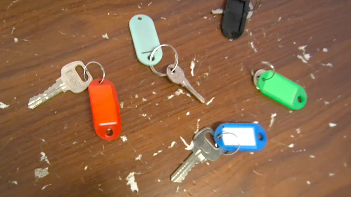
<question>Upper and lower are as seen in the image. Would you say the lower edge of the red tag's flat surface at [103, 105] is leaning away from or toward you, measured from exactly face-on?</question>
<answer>toward</answer>
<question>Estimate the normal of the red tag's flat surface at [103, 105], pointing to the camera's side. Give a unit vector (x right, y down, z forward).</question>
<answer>x=0.36, y=-0.33, z=-0.87</answer>
